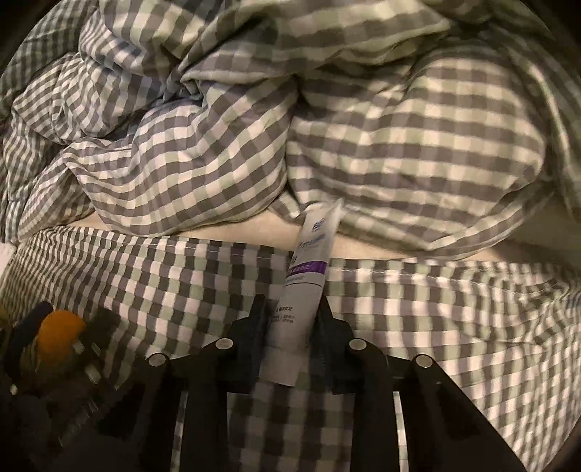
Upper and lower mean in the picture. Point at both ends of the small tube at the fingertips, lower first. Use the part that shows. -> x=275, y=383 and x=326, y=196
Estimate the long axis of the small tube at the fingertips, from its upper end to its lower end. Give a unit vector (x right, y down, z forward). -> x=-0.26, y=0.79, z=-0.55
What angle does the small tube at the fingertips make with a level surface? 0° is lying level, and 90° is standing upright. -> 1°
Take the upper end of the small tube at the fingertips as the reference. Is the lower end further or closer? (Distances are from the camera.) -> closer
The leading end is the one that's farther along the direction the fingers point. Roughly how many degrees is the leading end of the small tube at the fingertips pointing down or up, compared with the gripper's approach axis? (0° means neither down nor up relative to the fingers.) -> 42° up
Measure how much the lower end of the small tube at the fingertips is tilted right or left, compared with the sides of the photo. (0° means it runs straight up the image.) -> 15° left
